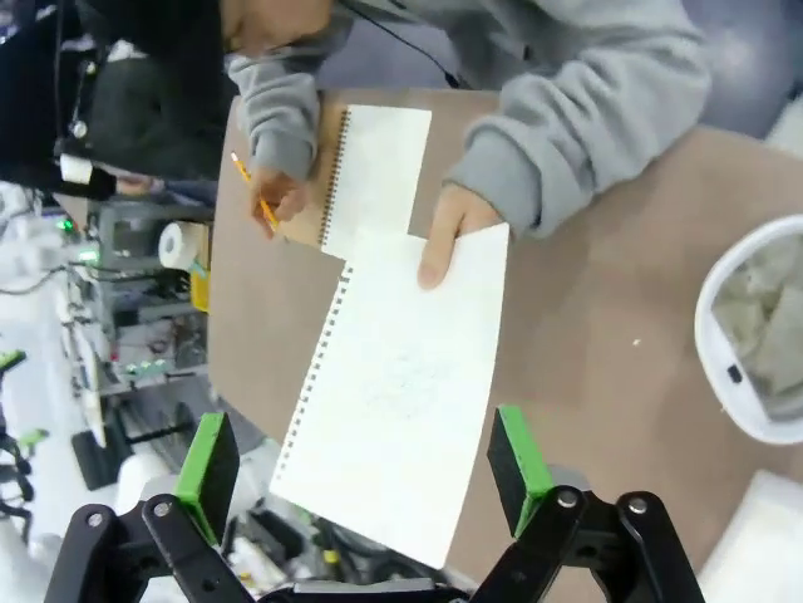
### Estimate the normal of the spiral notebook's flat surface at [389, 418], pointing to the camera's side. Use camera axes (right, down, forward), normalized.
x=-0.36, y=-0.40, z=-0.84

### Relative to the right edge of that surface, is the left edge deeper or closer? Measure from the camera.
Deeper.

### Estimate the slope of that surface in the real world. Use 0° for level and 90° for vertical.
33 degrees.

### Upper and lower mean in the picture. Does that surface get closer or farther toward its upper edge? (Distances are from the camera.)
Farther.

